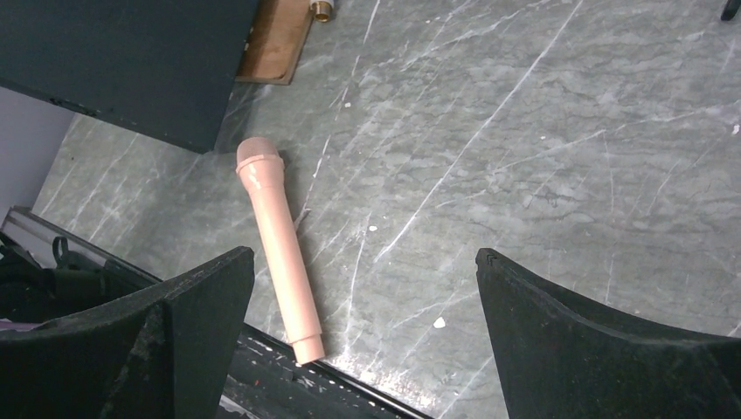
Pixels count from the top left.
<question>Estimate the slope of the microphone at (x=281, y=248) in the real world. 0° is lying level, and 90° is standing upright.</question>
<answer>5 degrees</answer>
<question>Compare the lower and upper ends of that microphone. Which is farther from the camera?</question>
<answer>upper</answer>
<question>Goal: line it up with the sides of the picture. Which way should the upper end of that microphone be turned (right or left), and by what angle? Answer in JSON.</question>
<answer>{"turn": "right", "degrees": 15}</answer>
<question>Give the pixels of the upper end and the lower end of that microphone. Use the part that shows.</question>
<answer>(x=251, y=138) and (x=312, y=361)</answer>
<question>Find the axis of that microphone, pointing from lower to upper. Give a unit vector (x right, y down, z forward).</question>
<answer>[-0.32, -0.90, 0.29]</answer>
